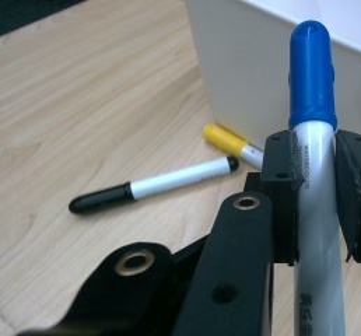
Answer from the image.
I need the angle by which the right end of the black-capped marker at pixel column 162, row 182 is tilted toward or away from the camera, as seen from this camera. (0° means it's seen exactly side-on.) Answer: Toward the camera by 6 deg
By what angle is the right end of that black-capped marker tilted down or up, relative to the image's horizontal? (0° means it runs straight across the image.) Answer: Up by 16 deg
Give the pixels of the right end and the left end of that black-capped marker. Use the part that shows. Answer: column 238, row 161 and column 69, row 209
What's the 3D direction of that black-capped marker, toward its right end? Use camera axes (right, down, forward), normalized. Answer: (0.96, -0.28, -0.04)
